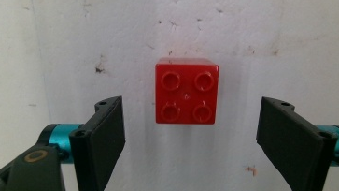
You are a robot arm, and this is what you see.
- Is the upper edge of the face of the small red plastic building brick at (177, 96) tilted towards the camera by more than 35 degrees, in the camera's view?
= no
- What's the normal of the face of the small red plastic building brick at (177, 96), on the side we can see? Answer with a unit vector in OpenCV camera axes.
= x=-0.05, y=0.23, z=-0.97
